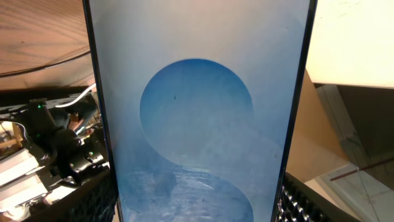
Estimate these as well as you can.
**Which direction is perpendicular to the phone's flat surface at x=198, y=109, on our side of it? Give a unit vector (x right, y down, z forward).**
(-0.02, 0.30, -0.96)

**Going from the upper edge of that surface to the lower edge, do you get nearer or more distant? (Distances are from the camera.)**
more distant

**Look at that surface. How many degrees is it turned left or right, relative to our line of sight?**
1° left

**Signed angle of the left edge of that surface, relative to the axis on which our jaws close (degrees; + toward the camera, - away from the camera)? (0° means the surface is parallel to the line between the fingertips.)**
-1

